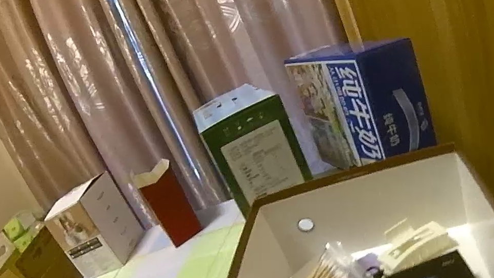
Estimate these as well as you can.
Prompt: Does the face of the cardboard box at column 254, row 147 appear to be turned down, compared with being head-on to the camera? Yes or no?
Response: yes

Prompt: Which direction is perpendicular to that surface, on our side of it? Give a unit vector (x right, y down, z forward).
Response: (0.17, 0.20, -0.97)

